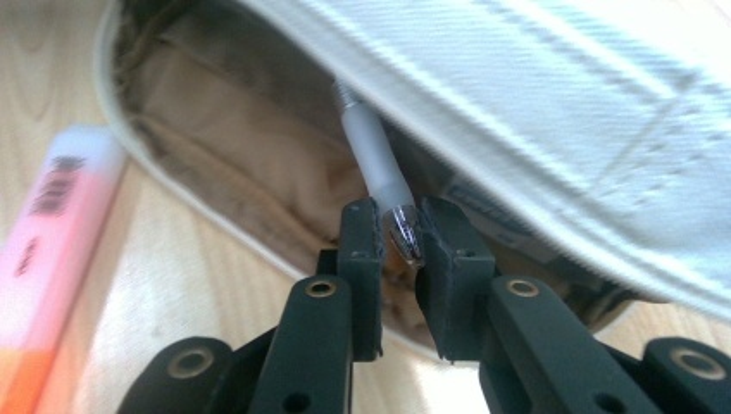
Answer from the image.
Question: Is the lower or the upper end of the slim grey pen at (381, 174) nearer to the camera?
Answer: The lower end.

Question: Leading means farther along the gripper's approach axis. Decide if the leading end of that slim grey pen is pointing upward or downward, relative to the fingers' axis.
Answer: Upward.

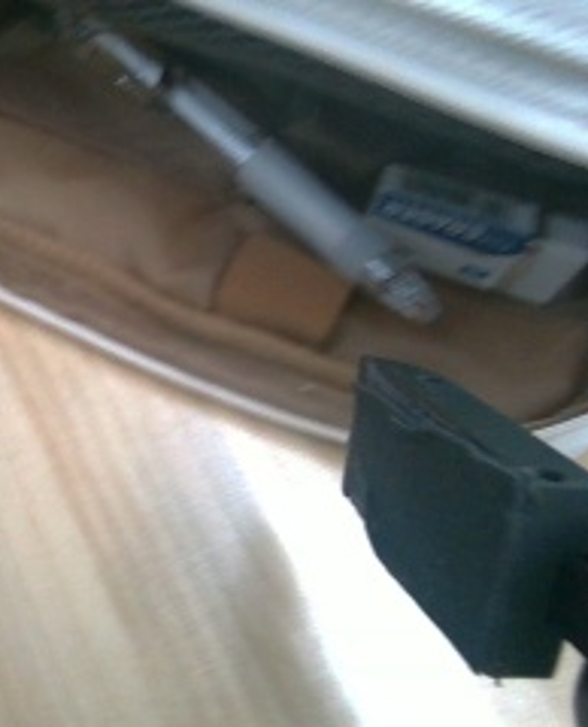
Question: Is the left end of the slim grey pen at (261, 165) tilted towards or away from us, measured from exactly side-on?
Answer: Away from us.

